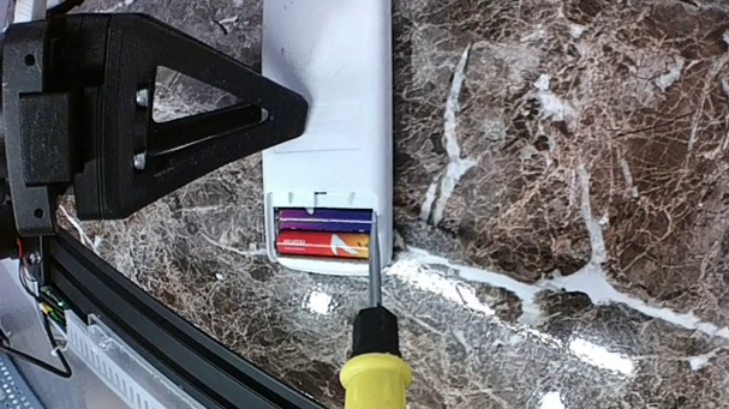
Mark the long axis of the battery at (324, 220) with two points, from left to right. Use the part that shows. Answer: (277, 219) and (371, 222)
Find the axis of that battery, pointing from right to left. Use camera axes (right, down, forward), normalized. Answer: (-0.94, -0.02, 0.35)
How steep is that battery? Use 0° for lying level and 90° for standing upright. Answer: 5°.
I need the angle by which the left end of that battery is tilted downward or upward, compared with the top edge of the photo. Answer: 2° up.
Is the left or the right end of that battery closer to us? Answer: Right.
